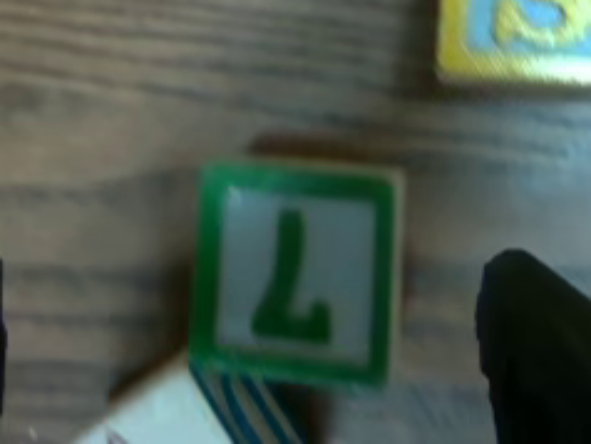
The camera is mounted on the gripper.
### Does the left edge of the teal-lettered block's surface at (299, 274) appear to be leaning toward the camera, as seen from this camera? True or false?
False.

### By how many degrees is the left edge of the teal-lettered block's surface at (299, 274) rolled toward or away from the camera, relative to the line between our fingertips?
Away from the camera by 11 degrees.

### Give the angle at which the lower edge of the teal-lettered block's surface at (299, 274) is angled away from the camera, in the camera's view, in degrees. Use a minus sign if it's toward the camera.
9

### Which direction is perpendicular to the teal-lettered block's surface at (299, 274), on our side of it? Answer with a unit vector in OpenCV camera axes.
x=-0.16, y=0.10, z=-0.98

